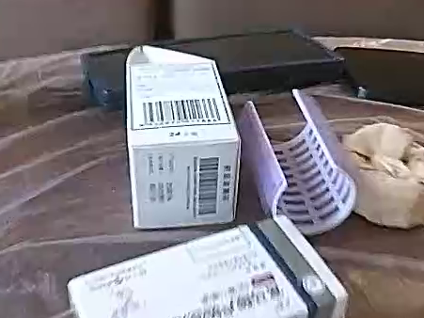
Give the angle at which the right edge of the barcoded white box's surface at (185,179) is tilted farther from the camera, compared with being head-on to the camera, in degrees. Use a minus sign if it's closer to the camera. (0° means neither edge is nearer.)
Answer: 11
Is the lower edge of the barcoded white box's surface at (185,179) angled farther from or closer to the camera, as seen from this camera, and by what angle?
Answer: farther by 34 deg
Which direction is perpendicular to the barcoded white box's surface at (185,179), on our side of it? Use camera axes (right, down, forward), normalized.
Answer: (0.19, 0.52, -0.83)
